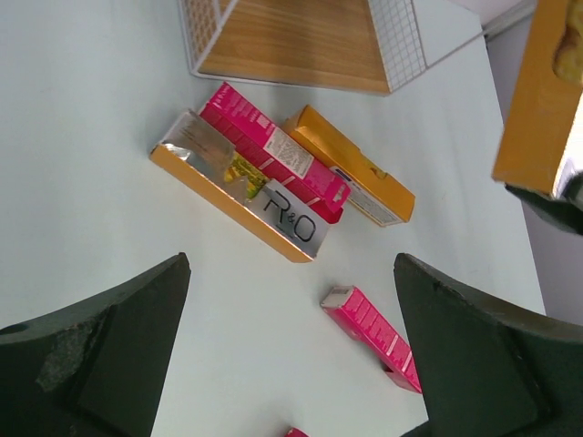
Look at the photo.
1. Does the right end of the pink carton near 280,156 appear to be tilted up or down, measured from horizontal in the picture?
down
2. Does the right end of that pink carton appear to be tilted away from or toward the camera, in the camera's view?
away from the camera
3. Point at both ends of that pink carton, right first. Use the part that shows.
346,210 and 209,100
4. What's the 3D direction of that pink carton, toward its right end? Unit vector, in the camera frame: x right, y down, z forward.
[0.76, 0.56, 0.34]
